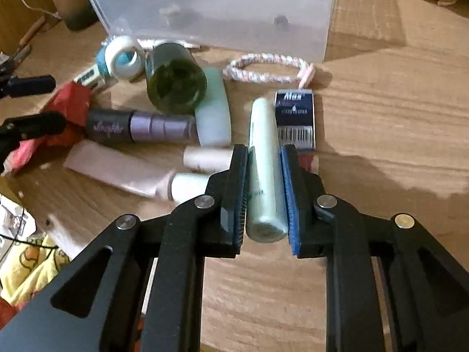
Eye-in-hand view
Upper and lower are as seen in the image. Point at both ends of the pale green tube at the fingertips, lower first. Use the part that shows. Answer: x=269, y=242 and x=261, y=96
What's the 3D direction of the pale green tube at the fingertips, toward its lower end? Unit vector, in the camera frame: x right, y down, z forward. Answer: x=-0.06, y=0.72, z=-0.69
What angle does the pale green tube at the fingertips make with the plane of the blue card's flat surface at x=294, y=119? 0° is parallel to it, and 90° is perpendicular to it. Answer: 24°
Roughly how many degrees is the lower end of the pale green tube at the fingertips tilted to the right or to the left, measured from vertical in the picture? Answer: 3° to the right
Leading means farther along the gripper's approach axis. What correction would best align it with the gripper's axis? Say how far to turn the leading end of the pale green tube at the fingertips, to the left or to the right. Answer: turn it 1° to the right
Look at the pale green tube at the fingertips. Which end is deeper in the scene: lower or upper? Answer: the upper end
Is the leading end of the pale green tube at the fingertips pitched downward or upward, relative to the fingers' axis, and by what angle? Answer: 12° upward
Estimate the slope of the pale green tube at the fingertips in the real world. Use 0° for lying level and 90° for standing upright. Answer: 22°
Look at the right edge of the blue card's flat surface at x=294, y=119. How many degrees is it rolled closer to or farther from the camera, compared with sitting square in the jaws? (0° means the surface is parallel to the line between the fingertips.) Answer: 5° closer to the camera
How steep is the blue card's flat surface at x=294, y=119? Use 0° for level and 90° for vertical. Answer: 2°
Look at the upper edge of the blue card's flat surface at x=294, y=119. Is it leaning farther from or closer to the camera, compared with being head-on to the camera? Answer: farther from the camera
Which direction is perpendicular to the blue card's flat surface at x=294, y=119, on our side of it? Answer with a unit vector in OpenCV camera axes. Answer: x=-0.18, y=-0.35, z=-0.92
